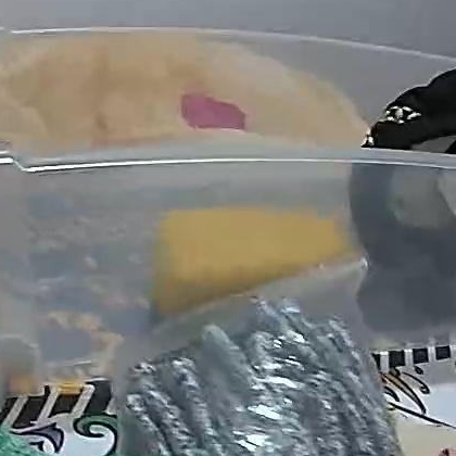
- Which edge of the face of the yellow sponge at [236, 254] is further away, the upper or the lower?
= The lower edge.
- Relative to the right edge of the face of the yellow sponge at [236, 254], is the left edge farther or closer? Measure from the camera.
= Closer.
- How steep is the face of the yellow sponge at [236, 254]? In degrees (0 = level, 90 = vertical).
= 85 degrees.
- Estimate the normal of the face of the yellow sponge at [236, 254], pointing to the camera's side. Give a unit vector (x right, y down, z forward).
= x=0.31, y=0.54, z=-0.78
